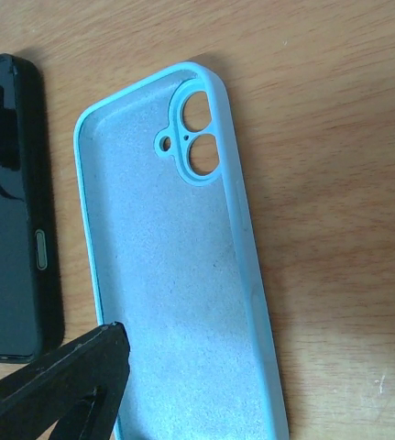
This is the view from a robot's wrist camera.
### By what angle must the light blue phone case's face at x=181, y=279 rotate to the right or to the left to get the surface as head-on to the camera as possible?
Turn it to the right by 41°

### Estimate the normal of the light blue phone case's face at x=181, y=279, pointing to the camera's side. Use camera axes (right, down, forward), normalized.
(-0.62, 0.02, -0.79)

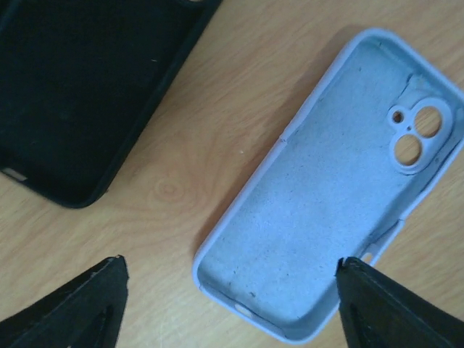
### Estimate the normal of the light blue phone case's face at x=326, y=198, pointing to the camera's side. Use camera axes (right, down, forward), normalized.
(0.08, 0.13, -0.99)

